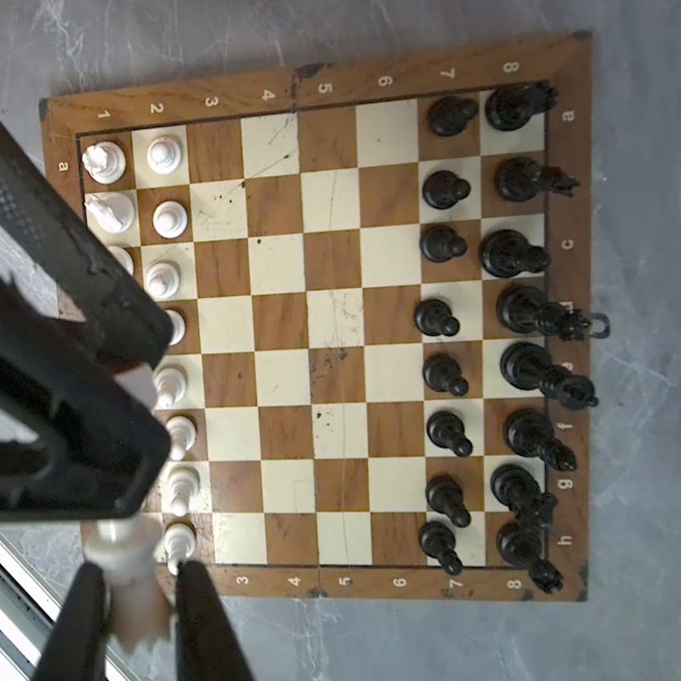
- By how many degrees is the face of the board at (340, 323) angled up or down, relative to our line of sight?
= 12° down.
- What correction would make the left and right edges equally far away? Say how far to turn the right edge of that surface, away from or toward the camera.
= Turn it 12° toward the camera.
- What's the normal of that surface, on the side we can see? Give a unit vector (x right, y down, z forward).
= x=0.20, y=0.23, z=-0.95
